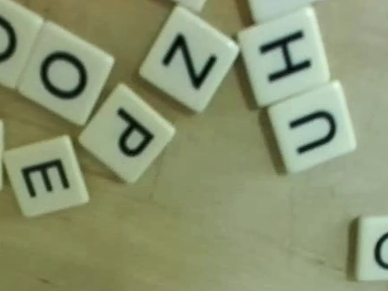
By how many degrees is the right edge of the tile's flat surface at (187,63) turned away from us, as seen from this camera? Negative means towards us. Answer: 1
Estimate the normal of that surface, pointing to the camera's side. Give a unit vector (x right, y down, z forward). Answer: x=0.02, y=0.17, z=-0.99
